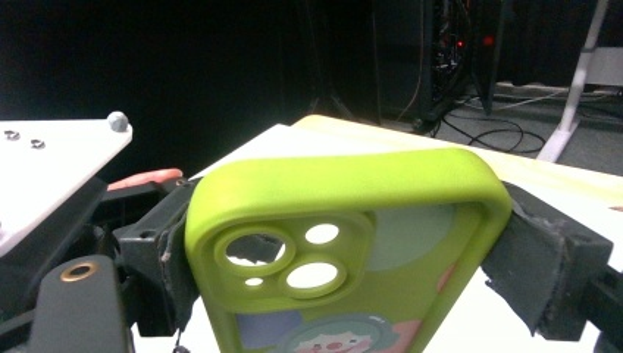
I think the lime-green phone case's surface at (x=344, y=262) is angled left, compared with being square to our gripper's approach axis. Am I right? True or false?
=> false
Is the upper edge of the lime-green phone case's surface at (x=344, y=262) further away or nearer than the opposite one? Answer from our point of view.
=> nearer
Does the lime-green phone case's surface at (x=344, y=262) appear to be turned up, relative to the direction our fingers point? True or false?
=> false
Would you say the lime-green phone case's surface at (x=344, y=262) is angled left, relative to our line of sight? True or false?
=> false
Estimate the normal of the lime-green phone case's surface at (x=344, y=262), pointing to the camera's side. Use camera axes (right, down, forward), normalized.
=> [0.15, 0.59, -0.80]
